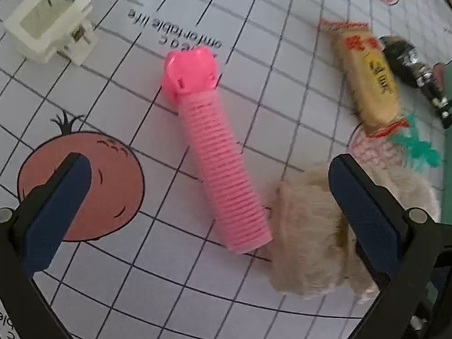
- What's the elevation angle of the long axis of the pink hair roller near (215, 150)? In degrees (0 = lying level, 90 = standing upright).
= 4°.
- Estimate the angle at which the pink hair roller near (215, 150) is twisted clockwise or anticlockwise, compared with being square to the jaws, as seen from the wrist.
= Anticlockwise by 22°.
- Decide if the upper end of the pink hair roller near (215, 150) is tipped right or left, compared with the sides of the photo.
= Left.
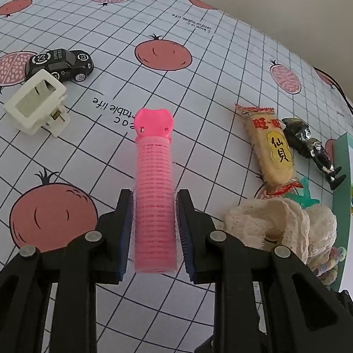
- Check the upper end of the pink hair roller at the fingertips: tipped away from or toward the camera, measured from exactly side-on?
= Away.
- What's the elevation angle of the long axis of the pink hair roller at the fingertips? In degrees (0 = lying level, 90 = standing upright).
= 2°.
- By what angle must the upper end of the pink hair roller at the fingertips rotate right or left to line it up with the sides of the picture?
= Turn it right by 2°.
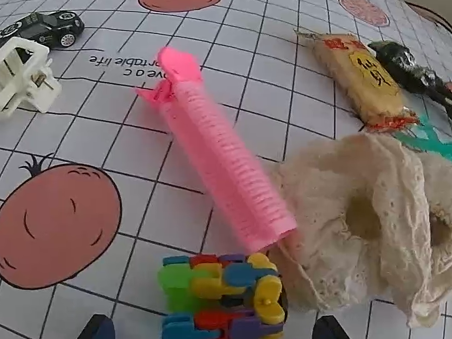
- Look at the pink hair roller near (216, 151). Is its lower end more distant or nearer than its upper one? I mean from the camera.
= Nearer.
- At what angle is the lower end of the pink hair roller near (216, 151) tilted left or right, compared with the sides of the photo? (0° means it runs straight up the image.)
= Right by 32°.
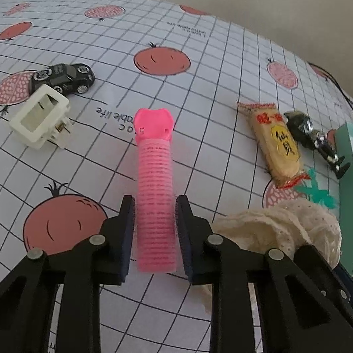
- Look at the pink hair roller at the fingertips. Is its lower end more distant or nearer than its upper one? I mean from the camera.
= Nearer.
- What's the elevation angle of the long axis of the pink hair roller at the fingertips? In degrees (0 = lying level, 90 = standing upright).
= 5°.
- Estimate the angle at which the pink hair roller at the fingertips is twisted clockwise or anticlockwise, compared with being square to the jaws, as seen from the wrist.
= Anticlockwise by 2°.
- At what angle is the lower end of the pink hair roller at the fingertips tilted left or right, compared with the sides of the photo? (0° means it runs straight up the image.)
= Right by 2°.
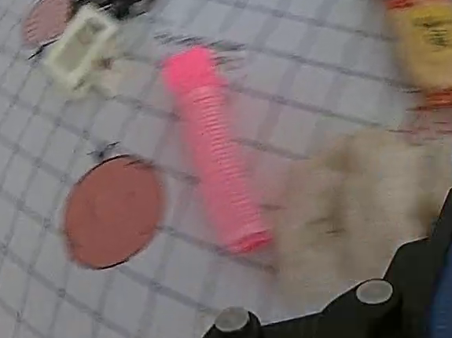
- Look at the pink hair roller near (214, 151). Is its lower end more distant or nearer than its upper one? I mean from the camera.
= Nearer.
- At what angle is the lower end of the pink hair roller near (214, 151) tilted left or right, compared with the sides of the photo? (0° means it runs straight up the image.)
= Right by 15°.
